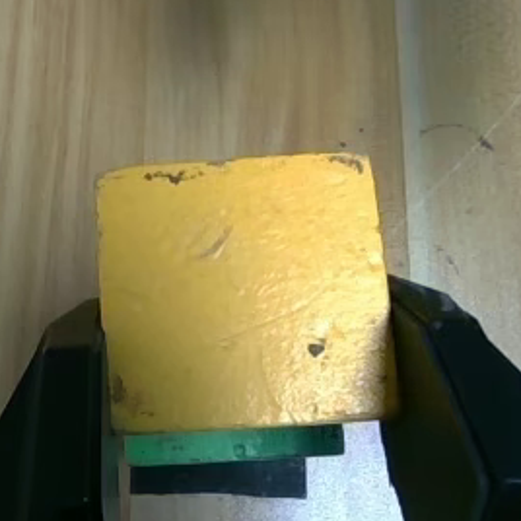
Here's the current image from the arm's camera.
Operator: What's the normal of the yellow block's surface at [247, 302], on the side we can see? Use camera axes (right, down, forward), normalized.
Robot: x=0.07, y=-0.21, z=-0.98
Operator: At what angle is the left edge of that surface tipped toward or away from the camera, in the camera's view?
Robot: 3° toward the camera
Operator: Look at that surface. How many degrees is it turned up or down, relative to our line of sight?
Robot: 9° up
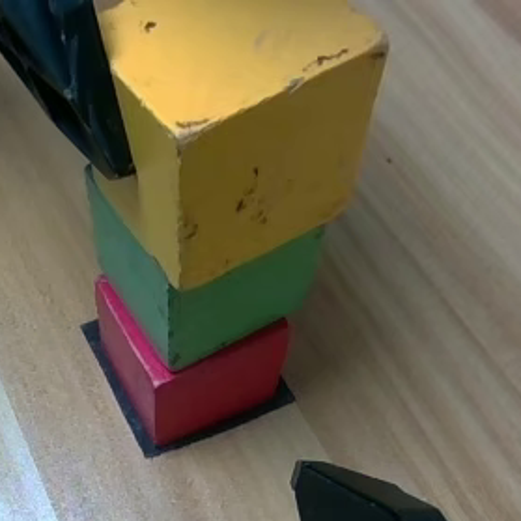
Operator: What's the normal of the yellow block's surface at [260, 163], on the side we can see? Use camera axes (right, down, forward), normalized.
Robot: x=0.55, y=0.60, z=-0.58
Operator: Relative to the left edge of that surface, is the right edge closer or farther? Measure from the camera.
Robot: Farther
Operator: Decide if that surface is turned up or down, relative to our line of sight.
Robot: Down
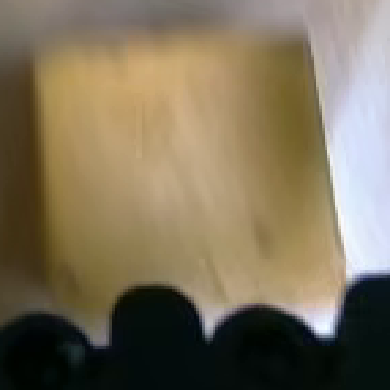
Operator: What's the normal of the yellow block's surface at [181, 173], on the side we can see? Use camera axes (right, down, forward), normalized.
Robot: x=0.17, y=-0.02, z=-0.99
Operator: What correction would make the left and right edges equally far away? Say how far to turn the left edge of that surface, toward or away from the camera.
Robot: Turn it 9° away from the camera
